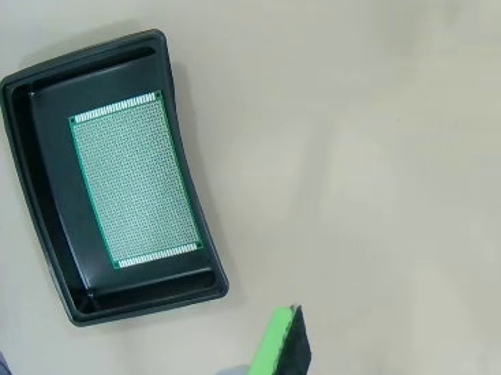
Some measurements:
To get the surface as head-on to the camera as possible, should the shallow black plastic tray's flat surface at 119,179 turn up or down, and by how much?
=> turn it up by 13 degrees
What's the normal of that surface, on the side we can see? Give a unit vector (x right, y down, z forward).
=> x=-0.03, y=0.24, z=-0.97
